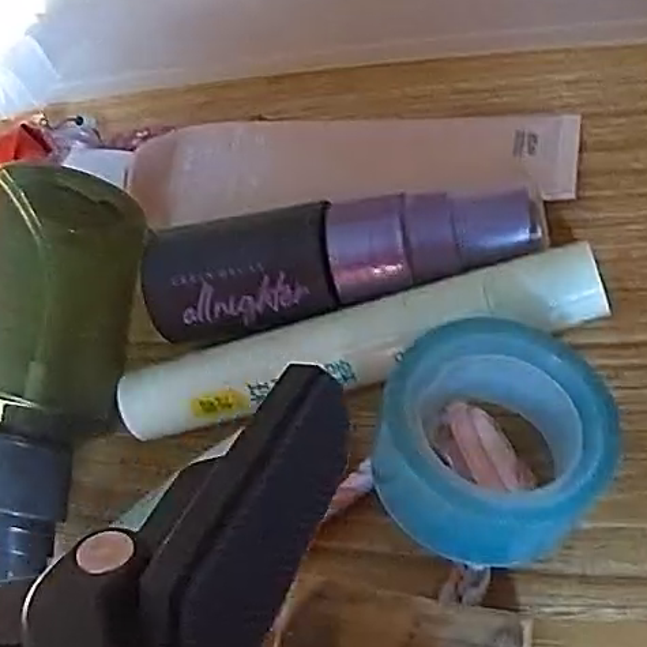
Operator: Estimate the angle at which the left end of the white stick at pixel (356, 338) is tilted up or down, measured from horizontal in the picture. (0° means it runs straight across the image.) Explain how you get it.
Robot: Ends: left (117, 411); right (596, 259)
Result: Down by 18°
